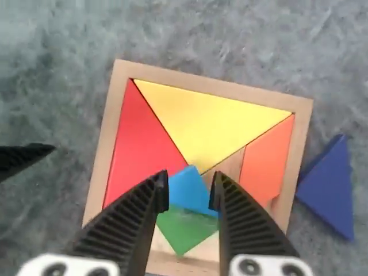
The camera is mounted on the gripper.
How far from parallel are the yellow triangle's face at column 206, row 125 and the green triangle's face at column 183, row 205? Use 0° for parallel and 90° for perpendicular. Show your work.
Normal (right, down, forward): x=0.00, y=0.02, z=-1.00
Other normal: x=-0.01, y=0.13, z=-0.99
Result: 6°

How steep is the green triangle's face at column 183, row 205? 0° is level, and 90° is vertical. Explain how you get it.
Normal (right, down, forward): x=-0.01, y=0.13, z=-0.99
Up: x=0.03, y=0.03, z=-1.00
Result: 6°

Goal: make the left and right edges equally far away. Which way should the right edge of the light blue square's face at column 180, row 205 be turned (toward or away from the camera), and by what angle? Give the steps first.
Normal (right, down, forward): x=-0.02, y=0.13, z=-0.99
Result: turn it 2° away from the camera

